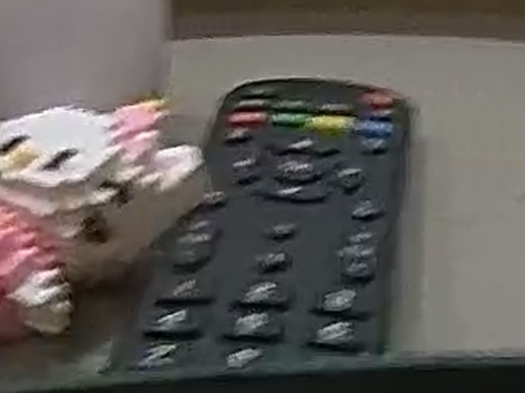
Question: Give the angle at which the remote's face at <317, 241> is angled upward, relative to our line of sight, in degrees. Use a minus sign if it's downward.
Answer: 58

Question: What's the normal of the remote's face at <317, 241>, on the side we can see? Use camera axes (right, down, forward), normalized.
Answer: (0.01, -0.87, -0.50)

